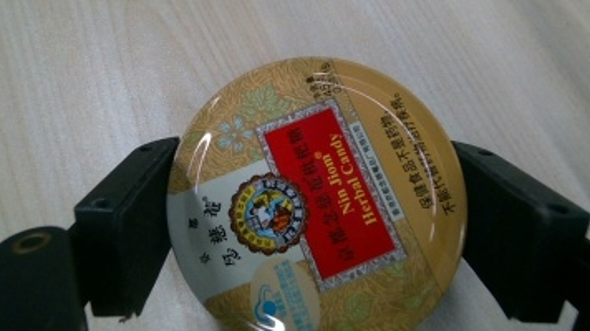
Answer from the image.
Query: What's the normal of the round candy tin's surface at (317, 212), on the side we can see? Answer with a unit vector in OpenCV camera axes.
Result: [0.02, -0.14, -0.99]
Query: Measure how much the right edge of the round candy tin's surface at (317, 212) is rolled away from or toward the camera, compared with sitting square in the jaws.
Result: 2 degrees toward the camera
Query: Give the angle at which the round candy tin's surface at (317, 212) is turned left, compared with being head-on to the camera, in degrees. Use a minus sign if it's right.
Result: -5
